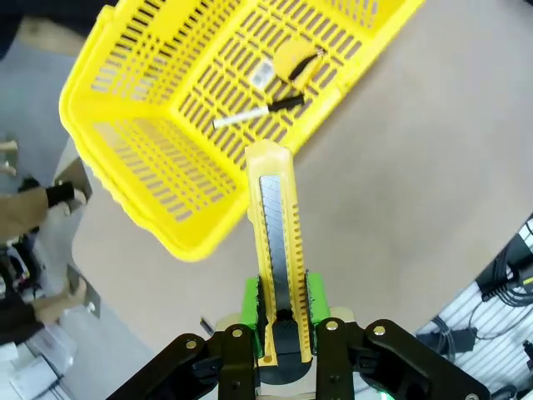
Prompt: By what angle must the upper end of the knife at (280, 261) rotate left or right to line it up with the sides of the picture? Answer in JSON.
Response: {"turn": "right", "degrees": 6}

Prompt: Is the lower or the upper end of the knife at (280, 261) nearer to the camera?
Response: The upper end

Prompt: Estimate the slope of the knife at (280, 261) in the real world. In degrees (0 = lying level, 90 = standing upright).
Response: 0 degrees

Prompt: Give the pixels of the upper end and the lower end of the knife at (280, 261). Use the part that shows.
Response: (266, 140) and (293, 383)

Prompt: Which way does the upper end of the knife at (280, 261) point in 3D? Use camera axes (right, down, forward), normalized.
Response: [-0.12, -0.98, -0.15]

